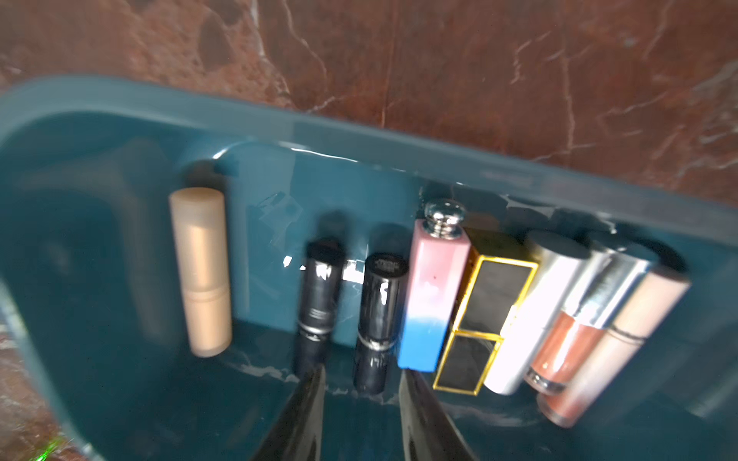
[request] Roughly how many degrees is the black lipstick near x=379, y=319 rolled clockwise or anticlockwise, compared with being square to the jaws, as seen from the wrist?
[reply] Clockwise by 7°.
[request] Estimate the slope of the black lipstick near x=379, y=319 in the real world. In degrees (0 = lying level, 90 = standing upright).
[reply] 1°.
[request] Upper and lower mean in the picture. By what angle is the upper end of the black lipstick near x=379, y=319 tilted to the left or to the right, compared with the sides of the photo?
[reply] Right by 11°.
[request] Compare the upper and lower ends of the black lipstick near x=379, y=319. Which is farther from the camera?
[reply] Lower.
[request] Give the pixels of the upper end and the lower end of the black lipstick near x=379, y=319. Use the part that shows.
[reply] x=391, y=252 and x=365, y=395
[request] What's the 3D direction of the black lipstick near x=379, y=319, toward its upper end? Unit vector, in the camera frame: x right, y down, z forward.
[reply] (0.14, -0.91, -0.40)
